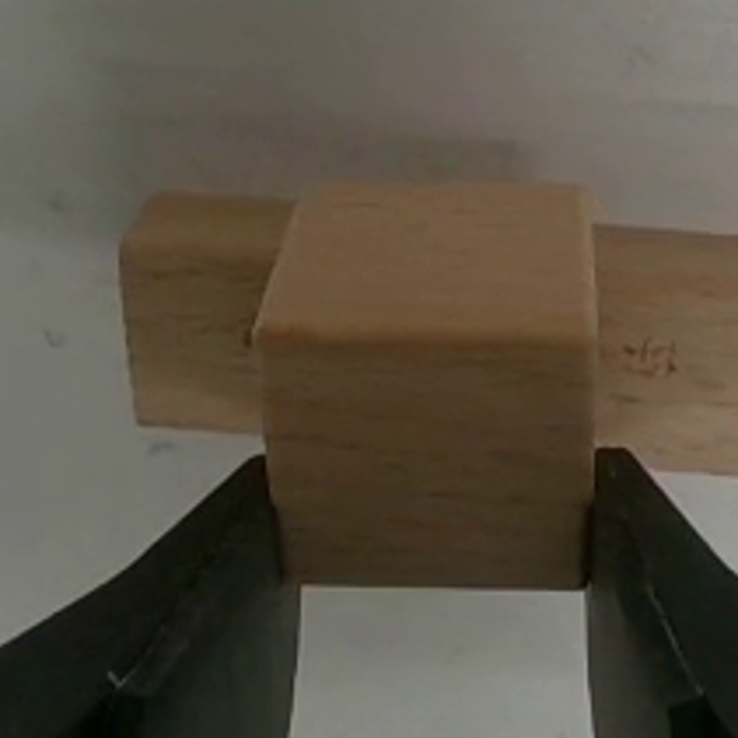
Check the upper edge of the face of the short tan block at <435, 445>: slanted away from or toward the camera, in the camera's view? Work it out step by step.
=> Normal (right, down, forward): [-0.12, 0.48, -0.87]
Result: Toward
